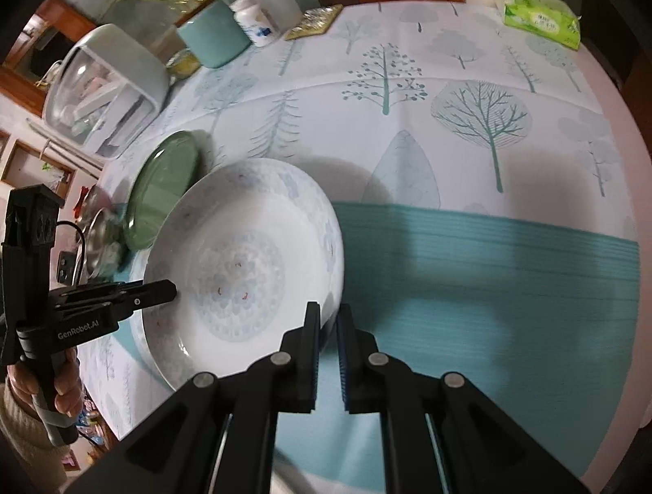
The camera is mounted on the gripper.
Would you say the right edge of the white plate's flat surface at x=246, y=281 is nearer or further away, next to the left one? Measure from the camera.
nearer
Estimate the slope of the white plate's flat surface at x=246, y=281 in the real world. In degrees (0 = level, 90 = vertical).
2 degrees
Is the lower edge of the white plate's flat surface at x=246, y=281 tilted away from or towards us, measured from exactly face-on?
towards
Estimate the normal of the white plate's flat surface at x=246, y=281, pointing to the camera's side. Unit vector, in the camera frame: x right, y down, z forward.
[-0.34, -0.26, -0.90]
